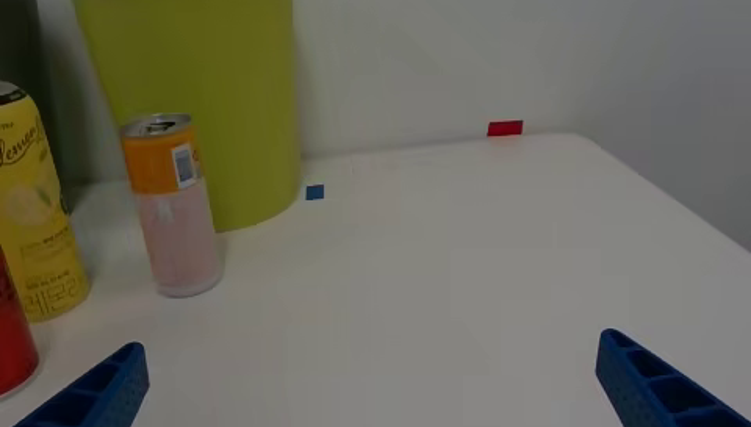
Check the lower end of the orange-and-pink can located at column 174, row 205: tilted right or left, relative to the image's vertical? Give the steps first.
Ends: lower column 198, row 294; upper column 150, row 115
Result: Right.
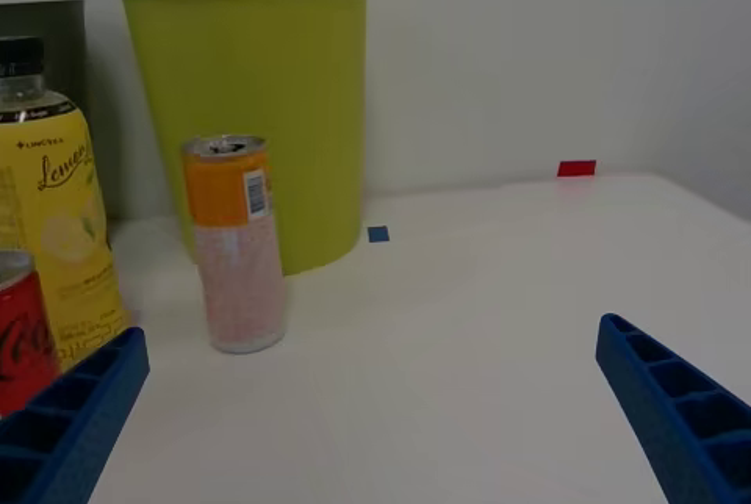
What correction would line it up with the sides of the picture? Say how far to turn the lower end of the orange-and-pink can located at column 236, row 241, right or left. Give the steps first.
Ends: lower column 248, row 351; upper column 225, row 135
Result: Turn it 6 degrees left.
